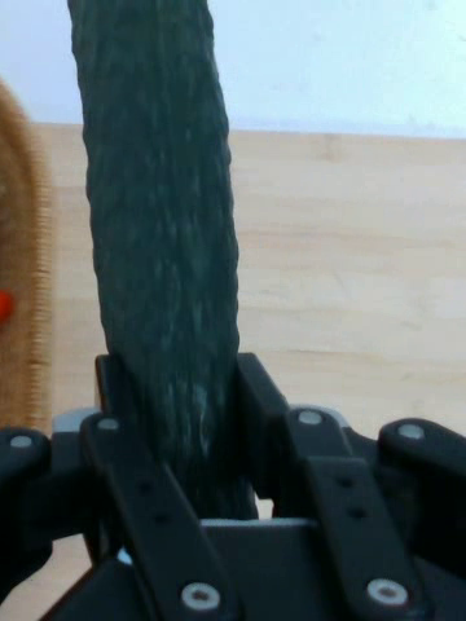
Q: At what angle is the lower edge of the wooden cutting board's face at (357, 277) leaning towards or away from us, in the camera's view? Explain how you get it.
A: Normal (right, down, forward): (0.20, -0.39, -0.90)
Result: 27 degrees towards
